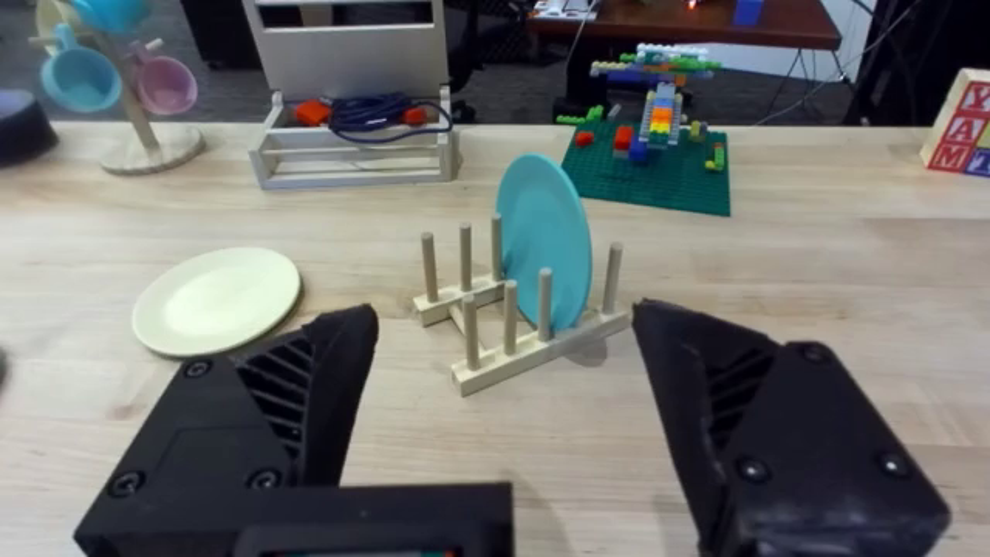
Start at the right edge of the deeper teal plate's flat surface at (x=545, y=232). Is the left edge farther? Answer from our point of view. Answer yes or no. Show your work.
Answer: Normal (right, down, forward): x=-0.90, y=0.18, z=-0.38
Result: yes
